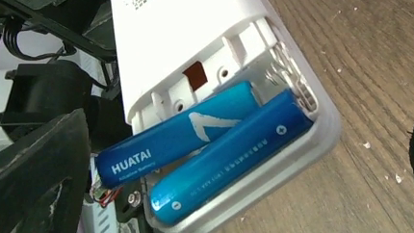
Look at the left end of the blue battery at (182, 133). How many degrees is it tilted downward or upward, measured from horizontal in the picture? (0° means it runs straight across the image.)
downward by 28 degrees
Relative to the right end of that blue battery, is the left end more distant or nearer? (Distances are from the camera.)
more distant
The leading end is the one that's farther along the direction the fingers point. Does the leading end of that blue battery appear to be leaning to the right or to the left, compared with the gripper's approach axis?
to the right
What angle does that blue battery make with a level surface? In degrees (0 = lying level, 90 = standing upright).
22 degrees
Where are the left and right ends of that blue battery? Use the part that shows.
(100, 178) and (255, 94)
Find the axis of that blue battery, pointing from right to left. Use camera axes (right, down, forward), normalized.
x=-0.88, y=0.45, z=0.18
